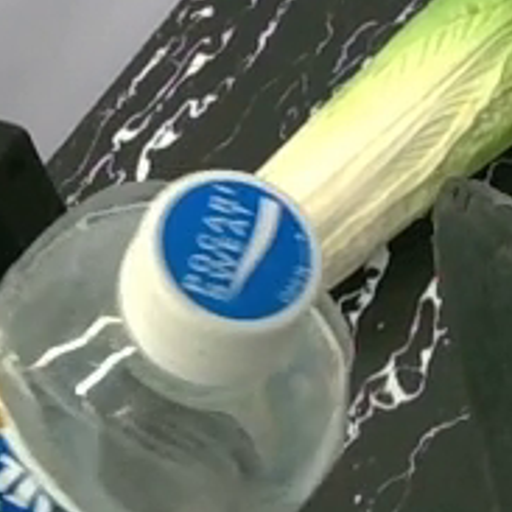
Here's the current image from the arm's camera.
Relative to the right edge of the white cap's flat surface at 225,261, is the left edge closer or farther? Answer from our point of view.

Closer.

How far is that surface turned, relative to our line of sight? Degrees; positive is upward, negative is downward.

18

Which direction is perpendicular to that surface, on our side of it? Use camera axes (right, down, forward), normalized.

[0.22, -0.30, -0.93]

